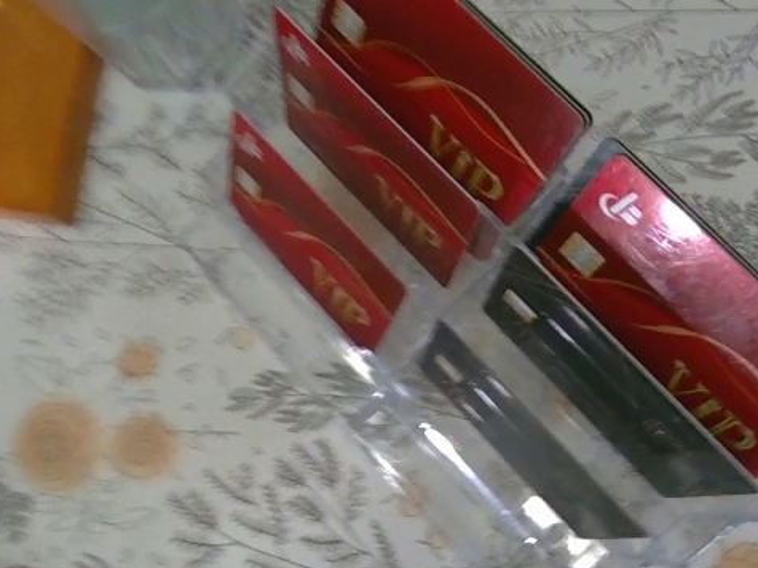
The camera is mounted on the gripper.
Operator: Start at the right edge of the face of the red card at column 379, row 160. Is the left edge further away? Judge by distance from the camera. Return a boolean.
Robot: true
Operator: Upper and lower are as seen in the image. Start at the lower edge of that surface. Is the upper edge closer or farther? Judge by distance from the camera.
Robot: closer
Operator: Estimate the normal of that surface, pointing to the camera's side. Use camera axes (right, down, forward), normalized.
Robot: [-0.74, 0.59, -0.34]
